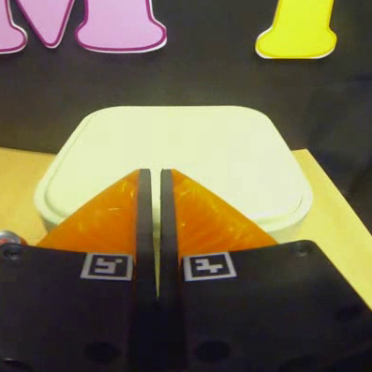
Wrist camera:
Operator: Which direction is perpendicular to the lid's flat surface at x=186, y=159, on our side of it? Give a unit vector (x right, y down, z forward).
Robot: [0.03, -0.74, -0.68]
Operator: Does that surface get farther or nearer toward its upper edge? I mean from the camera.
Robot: Farther.
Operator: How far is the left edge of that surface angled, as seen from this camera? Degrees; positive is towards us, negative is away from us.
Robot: 2
